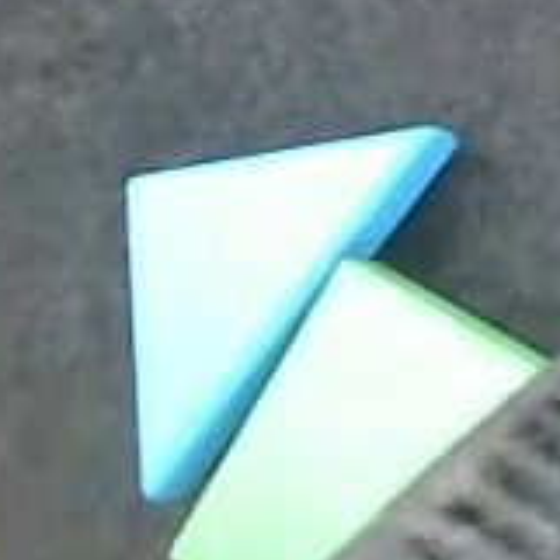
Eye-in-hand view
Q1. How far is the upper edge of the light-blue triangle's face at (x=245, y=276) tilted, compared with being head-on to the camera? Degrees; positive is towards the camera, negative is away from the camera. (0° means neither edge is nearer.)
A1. -3

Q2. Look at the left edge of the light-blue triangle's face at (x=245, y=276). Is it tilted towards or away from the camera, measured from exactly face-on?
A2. away

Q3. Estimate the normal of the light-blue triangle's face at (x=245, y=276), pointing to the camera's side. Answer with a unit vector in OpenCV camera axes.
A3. x=-0.43, y=-0.05, z=-0.90

